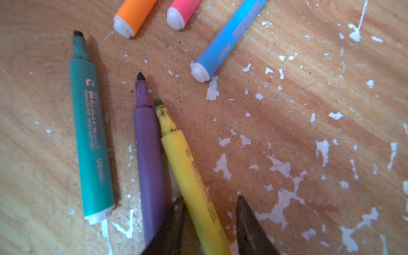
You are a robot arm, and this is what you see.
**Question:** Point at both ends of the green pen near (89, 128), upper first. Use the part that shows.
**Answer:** (77, 30) and (101, 221)

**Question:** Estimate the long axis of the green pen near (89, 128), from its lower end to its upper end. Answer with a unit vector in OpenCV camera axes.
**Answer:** x=-0.24, y=-0.96, z=0.11

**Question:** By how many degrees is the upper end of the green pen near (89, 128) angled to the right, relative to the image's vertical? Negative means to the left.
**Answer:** -7

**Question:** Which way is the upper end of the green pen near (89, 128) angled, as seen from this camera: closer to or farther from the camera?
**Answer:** Farther

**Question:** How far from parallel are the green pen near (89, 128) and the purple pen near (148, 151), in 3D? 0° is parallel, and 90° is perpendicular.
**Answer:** 4°

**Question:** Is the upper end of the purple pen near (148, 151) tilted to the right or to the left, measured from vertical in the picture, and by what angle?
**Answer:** 6° left

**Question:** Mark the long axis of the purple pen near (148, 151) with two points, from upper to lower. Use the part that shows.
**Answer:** (140, 72) and (157, 241)

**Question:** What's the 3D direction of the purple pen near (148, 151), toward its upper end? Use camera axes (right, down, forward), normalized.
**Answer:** x=-0.17, y=-0.98, z=0.12

